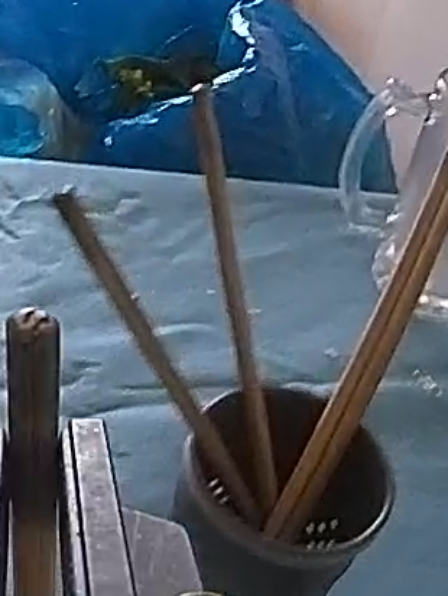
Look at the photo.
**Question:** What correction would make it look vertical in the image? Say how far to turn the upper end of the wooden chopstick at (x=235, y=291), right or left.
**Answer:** turn it 10 deg right

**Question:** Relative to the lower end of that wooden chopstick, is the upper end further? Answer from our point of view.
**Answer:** no

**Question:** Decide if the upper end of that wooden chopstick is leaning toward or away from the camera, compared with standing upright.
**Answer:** away

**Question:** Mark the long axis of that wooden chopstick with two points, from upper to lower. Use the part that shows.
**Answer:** (x=196, y=86) and (x=267, y=497)

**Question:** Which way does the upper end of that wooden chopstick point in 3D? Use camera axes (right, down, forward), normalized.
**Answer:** (-0.17, -0.95, -0.27)

